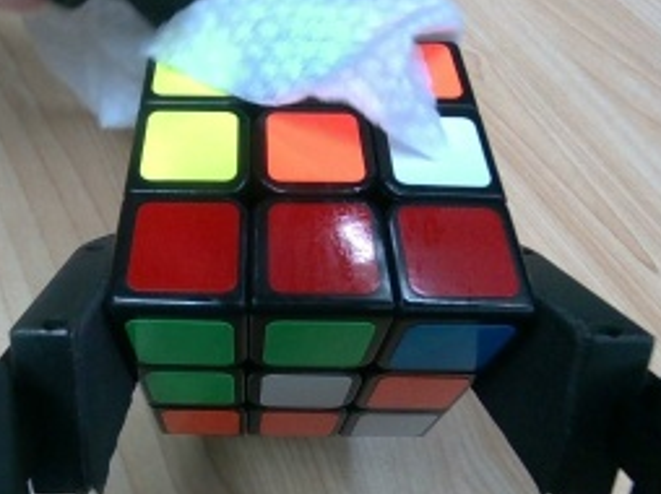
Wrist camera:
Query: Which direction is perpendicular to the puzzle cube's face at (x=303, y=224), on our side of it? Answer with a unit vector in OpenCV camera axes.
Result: [0.15, -0.52, -0.84]
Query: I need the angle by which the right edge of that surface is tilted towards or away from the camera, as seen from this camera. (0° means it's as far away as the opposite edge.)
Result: 8 deg away.
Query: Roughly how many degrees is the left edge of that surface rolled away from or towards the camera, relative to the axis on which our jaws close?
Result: 1 deg towards.
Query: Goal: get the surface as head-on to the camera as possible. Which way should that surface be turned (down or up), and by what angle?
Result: Turn it 34 deg down.
